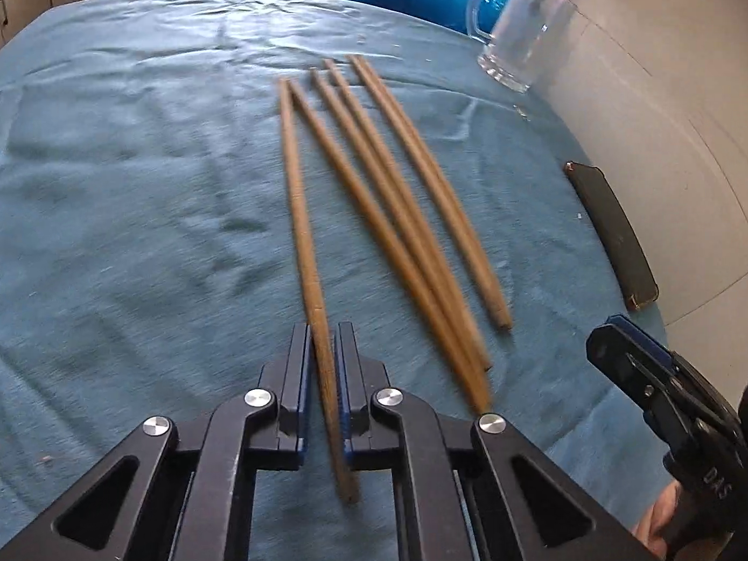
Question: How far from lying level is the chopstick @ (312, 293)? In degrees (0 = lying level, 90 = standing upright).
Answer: 0 degrees

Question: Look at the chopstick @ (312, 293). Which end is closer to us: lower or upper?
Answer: lower

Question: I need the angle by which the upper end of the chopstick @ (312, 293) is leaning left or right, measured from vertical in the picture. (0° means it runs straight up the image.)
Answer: 9 degrees left

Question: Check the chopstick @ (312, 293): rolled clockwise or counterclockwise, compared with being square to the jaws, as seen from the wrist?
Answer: counterclockwise

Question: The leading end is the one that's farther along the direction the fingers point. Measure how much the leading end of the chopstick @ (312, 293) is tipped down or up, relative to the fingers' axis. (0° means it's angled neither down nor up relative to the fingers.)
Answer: 46 degrees up

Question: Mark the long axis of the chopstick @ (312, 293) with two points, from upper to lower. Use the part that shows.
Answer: (281, 79) and (348, 503)

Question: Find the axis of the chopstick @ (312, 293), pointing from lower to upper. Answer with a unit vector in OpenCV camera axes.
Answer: (-0.22, -0.91, 0.35)

